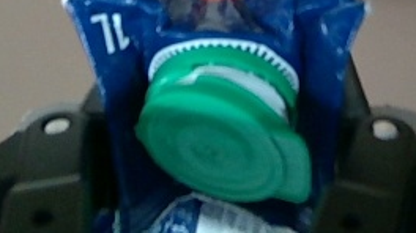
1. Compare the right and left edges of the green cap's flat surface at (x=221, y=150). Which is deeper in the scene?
Left
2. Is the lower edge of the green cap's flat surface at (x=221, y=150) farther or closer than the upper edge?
Farther
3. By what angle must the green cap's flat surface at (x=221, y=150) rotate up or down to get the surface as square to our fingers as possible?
Turn it 20° up
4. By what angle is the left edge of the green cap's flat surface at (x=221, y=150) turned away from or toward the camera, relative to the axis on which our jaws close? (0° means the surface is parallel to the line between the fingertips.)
11° away
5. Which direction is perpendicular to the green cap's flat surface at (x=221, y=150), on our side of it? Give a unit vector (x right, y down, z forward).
(-0.26, 0.75, -0.61)
